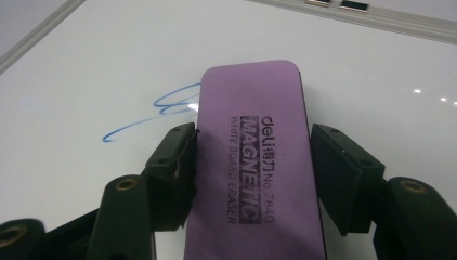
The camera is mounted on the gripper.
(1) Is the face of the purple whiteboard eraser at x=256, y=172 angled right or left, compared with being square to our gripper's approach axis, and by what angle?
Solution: Left by 12°
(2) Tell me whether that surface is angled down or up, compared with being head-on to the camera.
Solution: Up
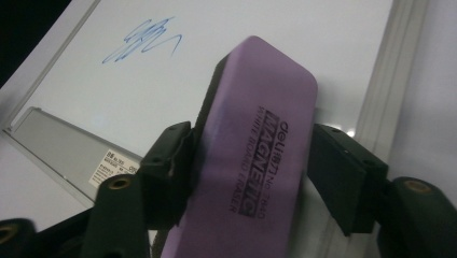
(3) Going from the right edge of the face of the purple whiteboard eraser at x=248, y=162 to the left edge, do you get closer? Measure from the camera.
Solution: Yes
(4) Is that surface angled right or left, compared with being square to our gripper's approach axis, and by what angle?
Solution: Right by 23°
